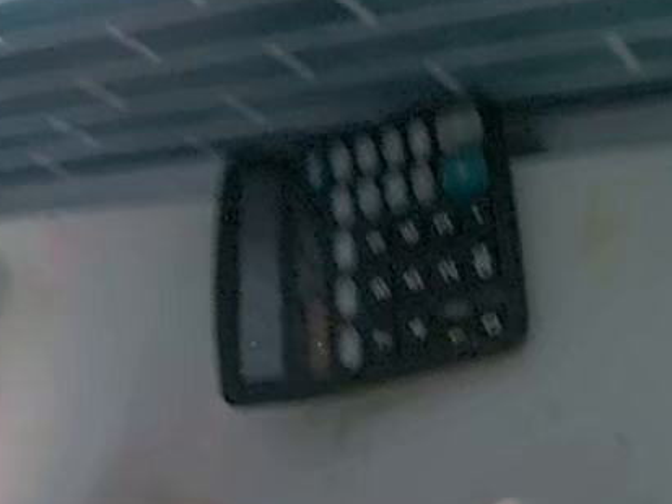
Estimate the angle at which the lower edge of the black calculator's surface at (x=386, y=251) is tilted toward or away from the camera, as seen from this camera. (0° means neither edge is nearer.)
16° toward
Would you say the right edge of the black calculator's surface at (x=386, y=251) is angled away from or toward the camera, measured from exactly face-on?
toward
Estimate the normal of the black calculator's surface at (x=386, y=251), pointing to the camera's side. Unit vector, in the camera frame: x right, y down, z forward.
(-0.45, -0.26, -0.86)
